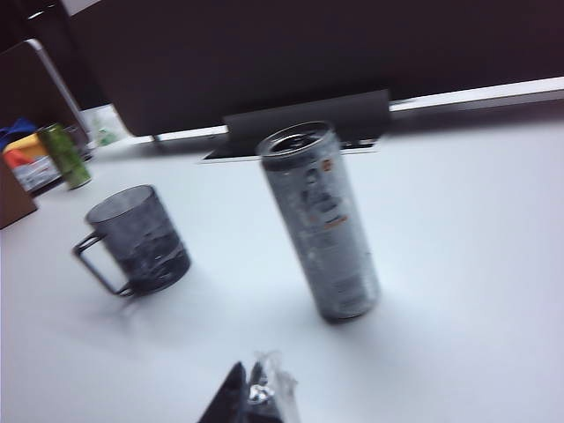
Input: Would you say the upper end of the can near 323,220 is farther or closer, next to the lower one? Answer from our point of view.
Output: closer
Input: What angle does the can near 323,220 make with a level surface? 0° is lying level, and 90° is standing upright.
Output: 89 degrees
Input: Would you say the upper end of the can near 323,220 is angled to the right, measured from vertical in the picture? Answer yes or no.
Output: no
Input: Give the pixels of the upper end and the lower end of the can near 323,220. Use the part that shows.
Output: 294,125 and 353,316
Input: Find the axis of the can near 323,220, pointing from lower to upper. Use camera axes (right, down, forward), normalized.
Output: (-0.31, -0.84, -0.45)
